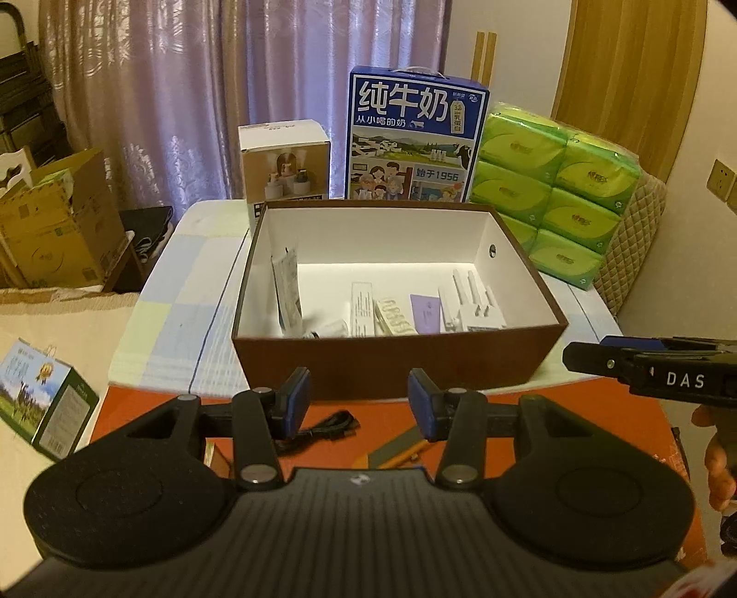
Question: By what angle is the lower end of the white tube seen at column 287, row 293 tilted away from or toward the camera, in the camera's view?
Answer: 41° away from the camera.

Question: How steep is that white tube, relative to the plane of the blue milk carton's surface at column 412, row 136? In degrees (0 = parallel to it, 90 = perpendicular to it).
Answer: 4°.

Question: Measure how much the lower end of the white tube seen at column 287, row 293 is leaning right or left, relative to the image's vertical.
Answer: 6° right.

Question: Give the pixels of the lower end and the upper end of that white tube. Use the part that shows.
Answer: column 292, row 338 and column 283, row 247

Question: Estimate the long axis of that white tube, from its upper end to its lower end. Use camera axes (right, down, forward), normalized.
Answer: (-0.07, 0.75, 0.66)

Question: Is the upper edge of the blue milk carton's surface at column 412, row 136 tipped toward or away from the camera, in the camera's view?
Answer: Toward the camera.

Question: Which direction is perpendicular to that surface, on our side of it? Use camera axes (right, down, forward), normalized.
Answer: (-0.04, 0.70, -0.71)

